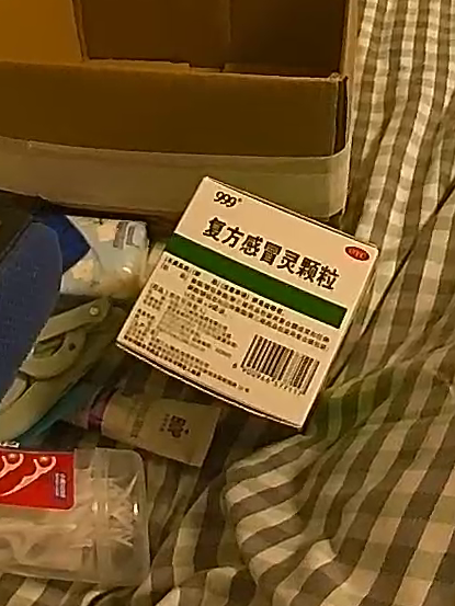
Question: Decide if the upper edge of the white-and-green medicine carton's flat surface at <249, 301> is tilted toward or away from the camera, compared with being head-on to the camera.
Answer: away

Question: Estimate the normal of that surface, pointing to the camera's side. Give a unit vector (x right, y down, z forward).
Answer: x=-0.10, y=-0.21, z=-0.97

